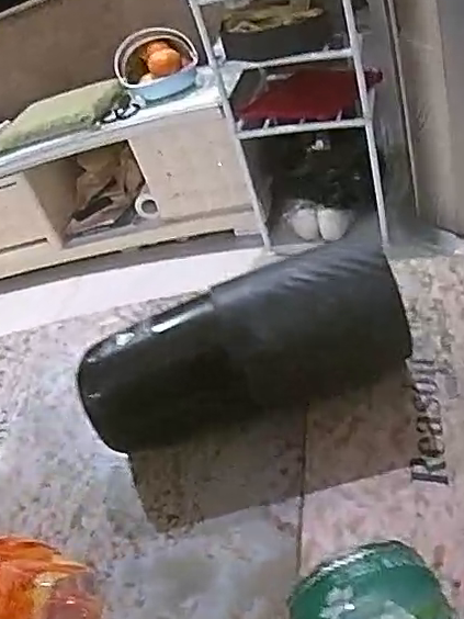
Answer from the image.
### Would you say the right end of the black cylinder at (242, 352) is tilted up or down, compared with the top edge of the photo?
up

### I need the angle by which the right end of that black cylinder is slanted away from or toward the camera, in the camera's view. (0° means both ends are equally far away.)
8 deg toward

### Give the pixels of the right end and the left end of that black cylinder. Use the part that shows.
(402, 301) and (86, 413)

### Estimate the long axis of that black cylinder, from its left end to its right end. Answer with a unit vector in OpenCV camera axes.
x=0.93, y=-0.34, z=-0.12

